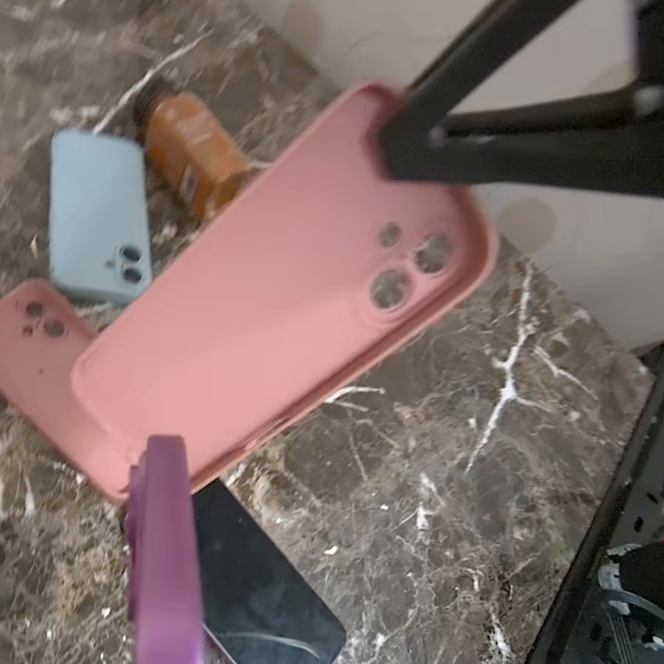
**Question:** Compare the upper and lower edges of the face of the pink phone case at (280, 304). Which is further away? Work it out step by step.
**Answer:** Normal (right, down, forward): (0.23, 0.33, -0.91)
Result: Lower.

